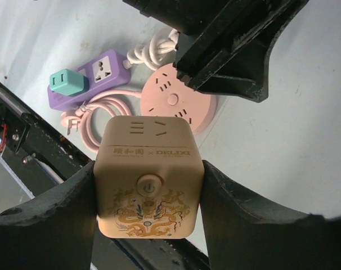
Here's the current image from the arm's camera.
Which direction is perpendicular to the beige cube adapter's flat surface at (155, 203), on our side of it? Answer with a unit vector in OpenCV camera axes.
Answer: (0.13, 0.37, -0.92)
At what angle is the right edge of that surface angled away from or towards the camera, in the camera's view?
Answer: 5° away
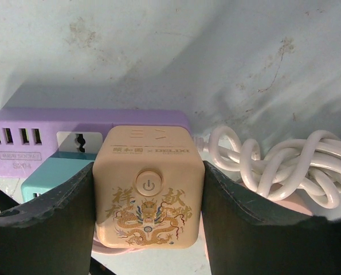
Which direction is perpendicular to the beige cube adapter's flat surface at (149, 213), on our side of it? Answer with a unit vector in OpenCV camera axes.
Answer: (0.09, 0.23, -0.97)
